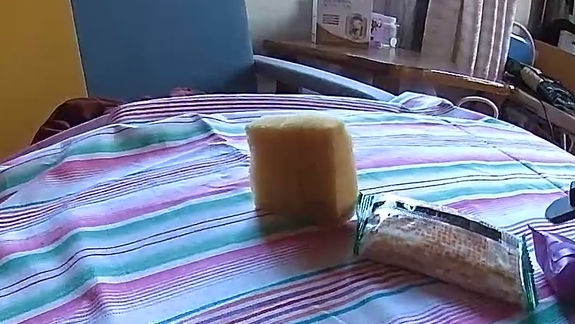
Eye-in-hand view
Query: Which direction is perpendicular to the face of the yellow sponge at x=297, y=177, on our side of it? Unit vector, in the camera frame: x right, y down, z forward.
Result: x=-0.45, y=0.44, z=-0.78
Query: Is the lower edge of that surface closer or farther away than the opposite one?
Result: Farther away.
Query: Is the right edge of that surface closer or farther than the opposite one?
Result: Closer.
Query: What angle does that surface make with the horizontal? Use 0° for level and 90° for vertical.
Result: 80 degrees.
